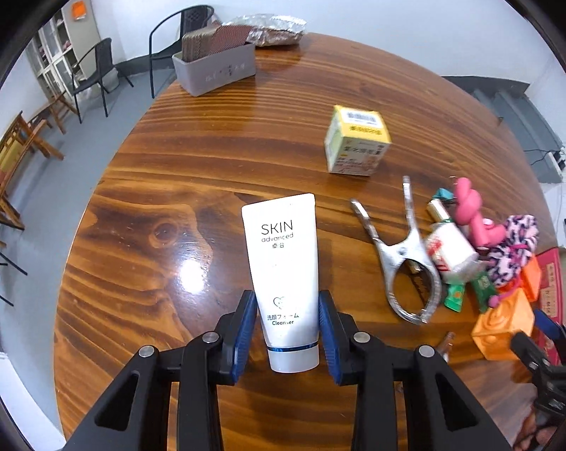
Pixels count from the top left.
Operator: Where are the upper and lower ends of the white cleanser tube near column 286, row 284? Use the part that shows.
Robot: column 279, row 195 and column 293, row 372
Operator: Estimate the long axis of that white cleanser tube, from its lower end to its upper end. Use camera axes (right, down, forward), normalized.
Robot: x=-0.08, y=-1.00, z=-0.01
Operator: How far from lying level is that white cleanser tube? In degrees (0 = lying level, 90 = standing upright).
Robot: 25°
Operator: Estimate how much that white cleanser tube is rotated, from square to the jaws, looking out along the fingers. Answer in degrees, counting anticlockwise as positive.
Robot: 5
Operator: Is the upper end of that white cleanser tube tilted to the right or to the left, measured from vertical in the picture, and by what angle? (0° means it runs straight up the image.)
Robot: to the left by 4°
